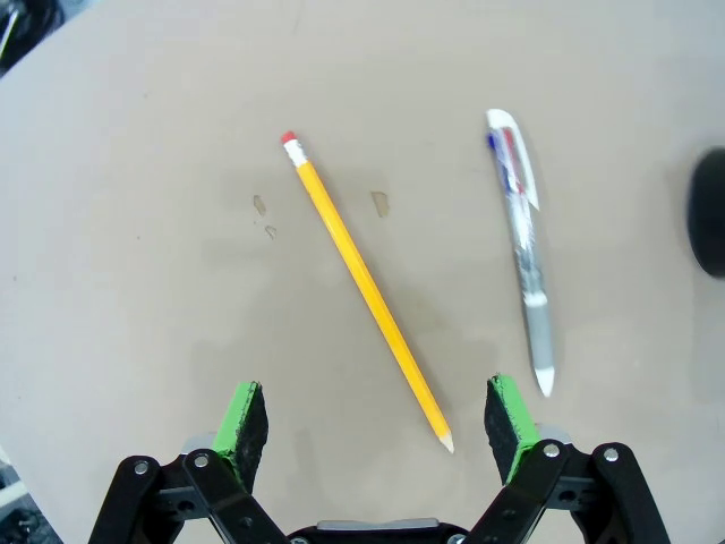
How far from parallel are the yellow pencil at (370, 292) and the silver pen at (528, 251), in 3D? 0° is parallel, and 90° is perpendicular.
15°
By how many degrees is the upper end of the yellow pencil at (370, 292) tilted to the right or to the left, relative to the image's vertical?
Left by 28°
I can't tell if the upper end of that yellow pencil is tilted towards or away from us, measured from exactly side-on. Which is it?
Towards
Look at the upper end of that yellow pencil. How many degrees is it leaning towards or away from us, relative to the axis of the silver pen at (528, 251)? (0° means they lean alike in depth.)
0°
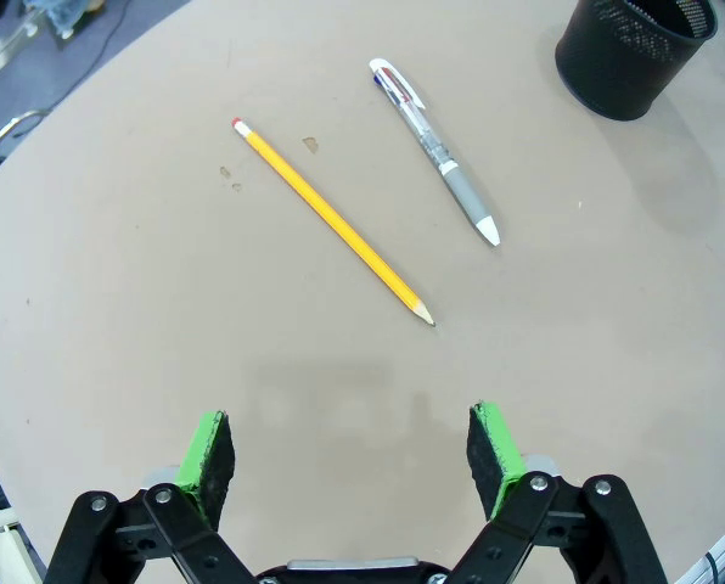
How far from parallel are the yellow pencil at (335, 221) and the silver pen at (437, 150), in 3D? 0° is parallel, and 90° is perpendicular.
16°
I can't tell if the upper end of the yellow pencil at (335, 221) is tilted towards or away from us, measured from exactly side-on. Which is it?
Away
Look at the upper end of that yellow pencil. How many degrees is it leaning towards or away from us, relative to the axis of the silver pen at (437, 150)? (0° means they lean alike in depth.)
Towards by 1°
